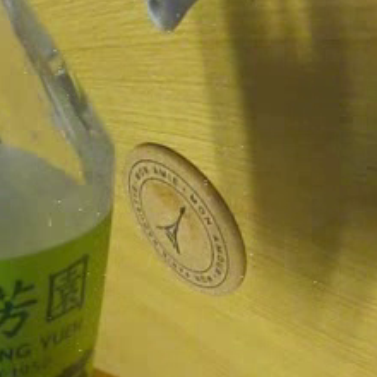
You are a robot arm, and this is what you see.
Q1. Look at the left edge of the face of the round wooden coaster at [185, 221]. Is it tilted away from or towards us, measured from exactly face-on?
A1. away from us

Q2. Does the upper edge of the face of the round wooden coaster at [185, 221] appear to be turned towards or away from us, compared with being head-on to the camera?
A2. towards us

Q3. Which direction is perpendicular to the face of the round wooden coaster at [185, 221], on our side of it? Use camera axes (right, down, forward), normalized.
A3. (-0.72, 0.48, -0.50)

